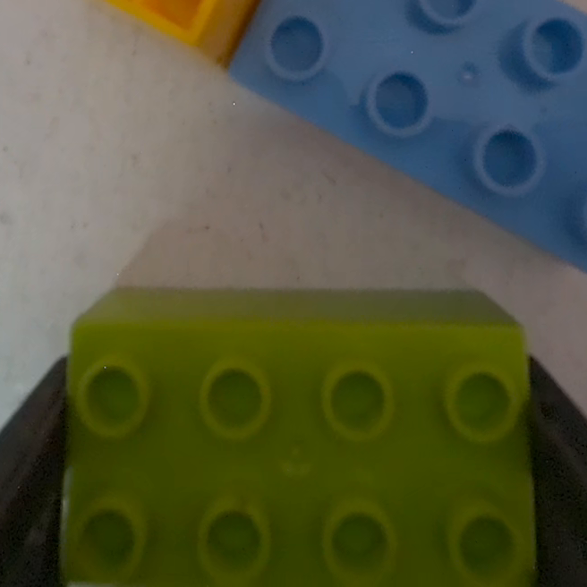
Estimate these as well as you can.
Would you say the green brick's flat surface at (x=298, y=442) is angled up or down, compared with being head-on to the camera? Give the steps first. Normal (right, down, forward): [0.02, 0.21, -0.98]
Result: Down
